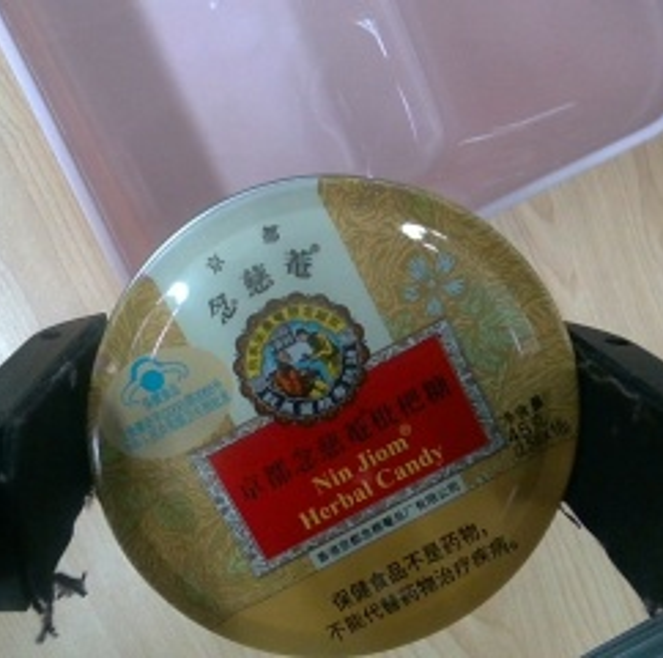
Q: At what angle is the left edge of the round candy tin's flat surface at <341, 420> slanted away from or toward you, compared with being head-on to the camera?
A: toward by 10 degrees
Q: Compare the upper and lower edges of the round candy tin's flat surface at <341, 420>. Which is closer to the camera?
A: upper
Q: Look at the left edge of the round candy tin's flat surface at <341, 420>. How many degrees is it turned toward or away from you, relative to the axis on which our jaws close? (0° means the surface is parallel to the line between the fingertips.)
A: toward by 2 degrees
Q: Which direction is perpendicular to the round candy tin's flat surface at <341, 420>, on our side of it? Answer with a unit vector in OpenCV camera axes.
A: x=0.16, y=0.14, z=-0.98
